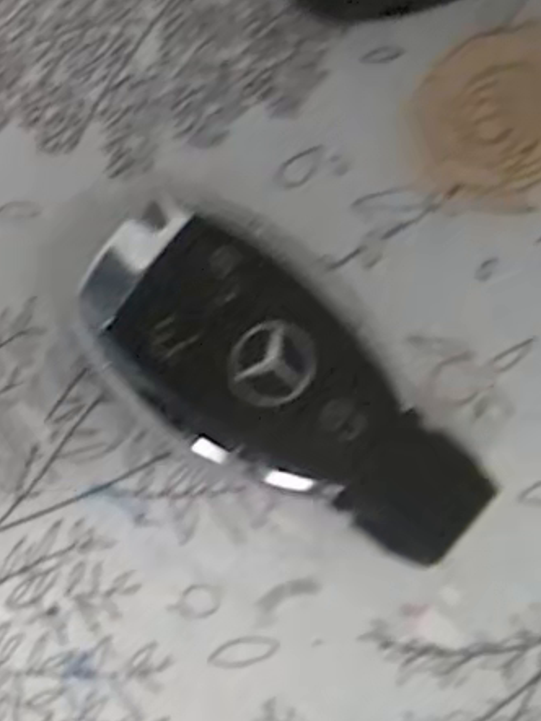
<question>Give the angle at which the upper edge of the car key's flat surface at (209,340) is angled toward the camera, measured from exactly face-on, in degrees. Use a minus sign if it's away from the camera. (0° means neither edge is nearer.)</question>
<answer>-7</answer>
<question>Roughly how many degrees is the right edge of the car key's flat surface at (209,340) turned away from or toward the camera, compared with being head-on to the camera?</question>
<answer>away from the camera by 11 degrees</answer>
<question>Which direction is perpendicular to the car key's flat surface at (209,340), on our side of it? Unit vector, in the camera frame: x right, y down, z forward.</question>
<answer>(0.23, -0.10, -0.97)</answer>
